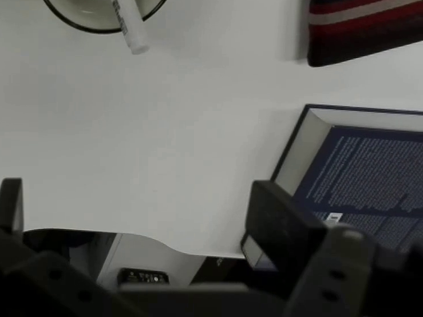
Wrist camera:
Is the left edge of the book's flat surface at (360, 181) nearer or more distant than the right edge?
nearer
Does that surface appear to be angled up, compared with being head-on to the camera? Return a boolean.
false
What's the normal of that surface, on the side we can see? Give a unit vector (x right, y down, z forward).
x=0.30, y=0.59, z=-0.75
